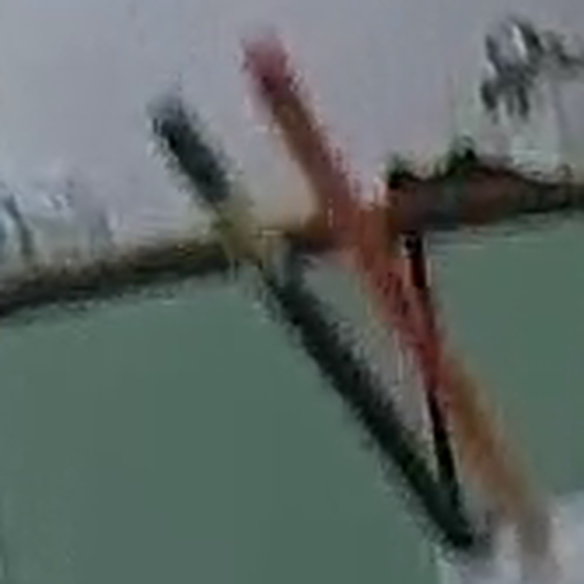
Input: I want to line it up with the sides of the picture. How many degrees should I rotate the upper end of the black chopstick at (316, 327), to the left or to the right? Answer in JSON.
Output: {"turn": "right", "degrees": 36}
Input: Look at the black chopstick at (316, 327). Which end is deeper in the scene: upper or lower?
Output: Upper.
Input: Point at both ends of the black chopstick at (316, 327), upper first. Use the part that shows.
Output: (154, 103) and (477, 555)
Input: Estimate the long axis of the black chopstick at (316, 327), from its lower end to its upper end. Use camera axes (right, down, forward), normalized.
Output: (-0.56, -0.79, 0.24)
